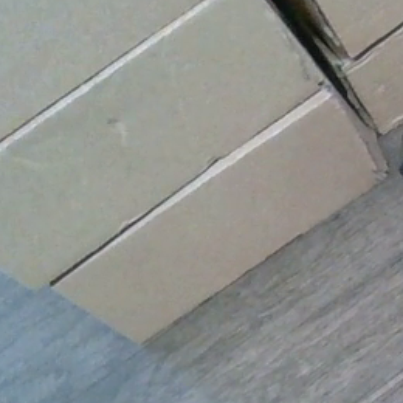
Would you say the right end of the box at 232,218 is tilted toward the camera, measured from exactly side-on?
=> yes
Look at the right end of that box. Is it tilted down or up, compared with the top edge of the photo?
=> up
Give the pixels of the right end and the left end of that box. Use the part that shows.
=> 363,121 and 91,323
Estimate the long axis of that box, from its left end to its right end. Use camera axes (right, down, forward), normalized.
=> (0.75, -0.61, -0.26)
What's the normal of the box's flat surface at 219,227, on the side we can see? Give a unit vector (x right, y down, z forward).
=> (0.12, 0.51, -0.85)
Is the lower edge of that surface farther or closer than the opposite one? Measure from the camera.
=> farther
